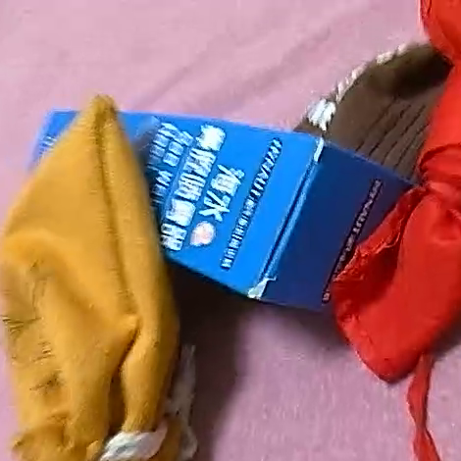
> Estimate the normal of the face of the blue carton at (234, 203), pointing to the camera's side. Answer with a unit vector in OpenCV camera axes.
x=-0.67, y=-0.14, z=-0.73
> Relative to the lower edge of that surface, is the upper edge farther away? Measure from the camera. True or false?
True
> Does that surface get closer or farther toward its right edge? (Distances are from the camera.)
Closer
